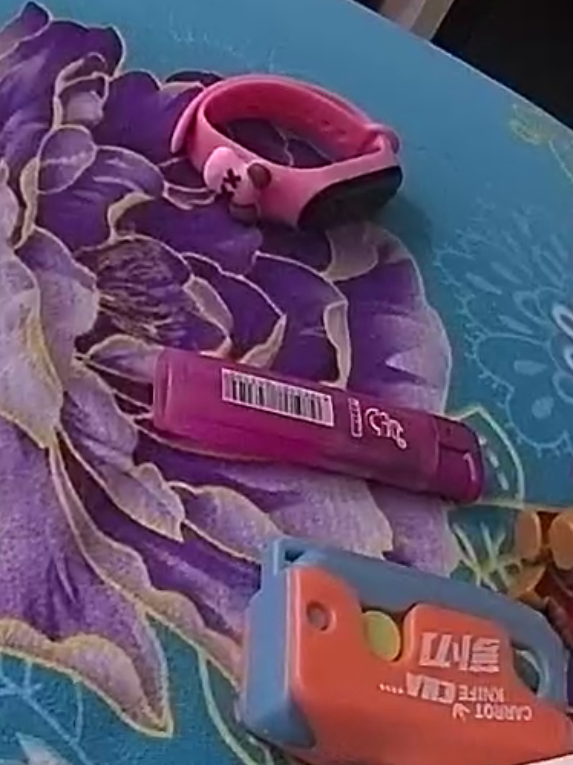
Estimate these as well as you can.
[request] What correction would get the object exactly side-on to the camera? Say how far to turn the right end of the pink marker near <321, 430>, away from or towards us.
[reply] turn it 25° towards us
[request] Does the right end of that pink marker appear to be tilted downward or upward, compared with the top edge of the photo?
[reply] downward
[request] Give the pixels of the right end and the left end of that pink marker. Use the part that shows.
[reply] <488, 473> and <151, 391>
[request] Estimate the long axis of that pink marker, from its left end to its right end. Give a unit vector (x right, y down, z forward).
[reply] [0.91, 0.21, 0.37]
